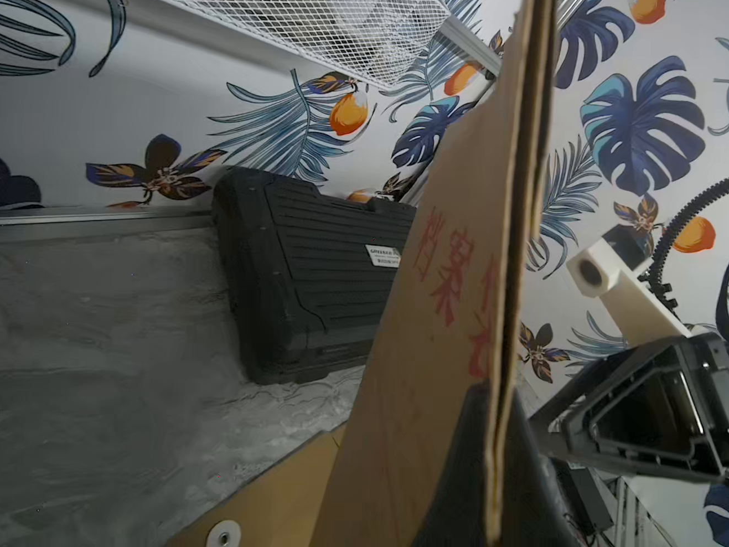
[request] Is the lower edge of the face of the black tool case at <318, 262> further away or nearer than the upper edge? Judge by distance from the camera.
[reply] Nearer
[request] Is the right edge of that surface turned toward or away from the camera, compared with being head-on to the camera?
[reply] Away from the camera
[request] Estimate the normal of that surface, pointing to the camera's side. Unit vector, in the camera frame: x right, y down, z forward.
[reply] [0.52, -0.62, -0.59]
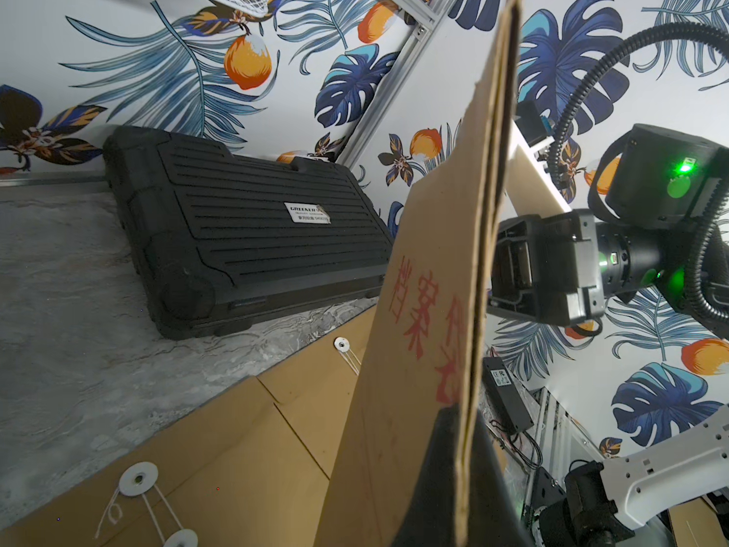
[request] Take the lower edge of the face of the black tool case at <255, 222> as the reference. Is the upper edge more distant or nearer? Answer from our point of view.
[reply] More distant
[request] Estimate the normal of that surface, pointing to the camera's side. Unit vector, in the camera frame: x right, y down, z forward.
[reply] [0.49, -0.61, -0.62]
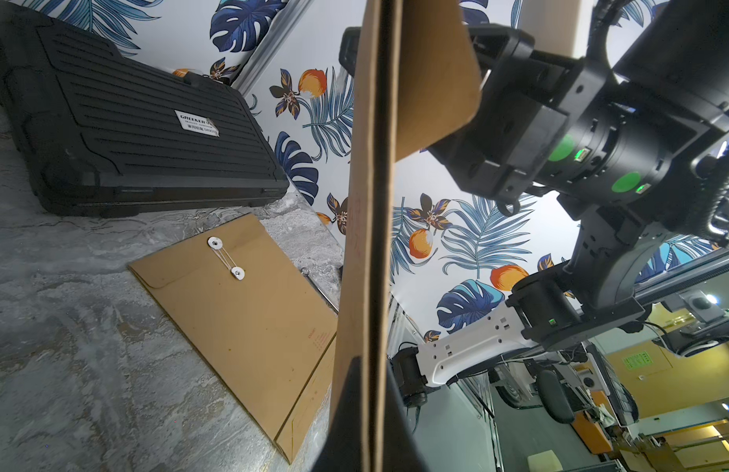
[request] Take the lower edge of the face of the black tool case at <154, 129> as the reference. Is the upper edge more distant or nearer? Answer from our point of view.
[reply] More distant
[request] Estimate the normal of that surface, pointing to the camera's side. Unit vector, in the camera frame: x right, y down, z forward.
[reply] [0.74, -0.52, -0.43]
